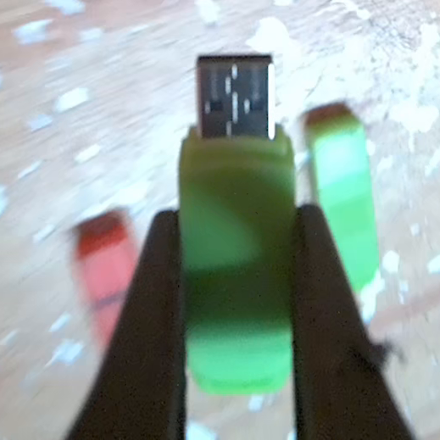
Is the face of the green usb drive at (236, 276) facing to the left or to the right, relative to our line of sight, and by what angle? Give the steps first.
Normal (right, down, forward): [-0.05, 0.44, -0.90]
Result: left by 1°
